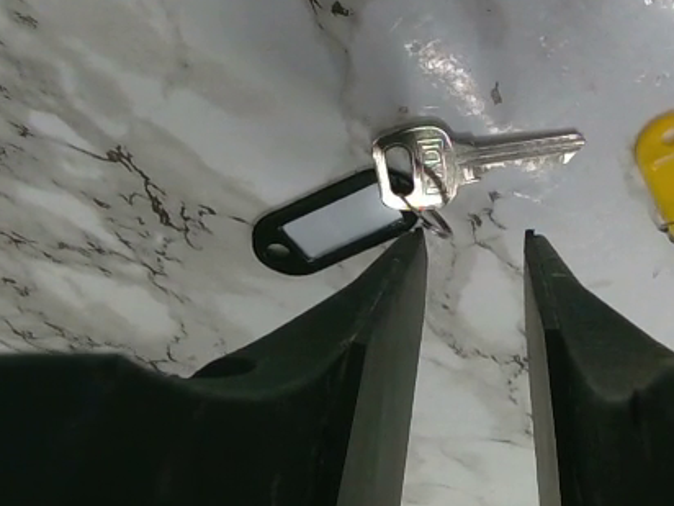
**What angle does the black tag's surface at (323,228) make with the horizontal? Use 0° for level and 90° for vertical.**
4 degrees

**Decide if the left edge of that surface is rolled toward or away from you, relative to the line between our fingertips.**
toward

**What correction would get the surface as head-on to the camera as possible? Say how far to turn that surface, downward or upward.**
turn it 42 degrees up

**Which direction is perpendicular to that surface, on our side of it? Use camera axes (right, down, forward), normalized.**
x=-0.04, y=0.69, z=-0.72

